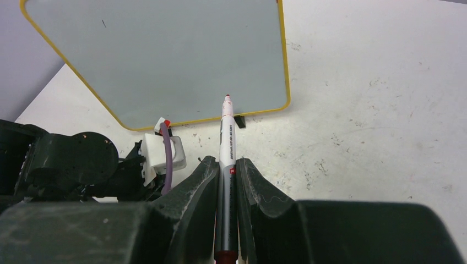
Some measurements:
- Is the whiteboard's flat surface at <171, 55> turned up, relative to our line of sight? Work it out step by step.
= Normal (right, down, forward): x=-0.03, y=0.77, z=-0.64
Result: No
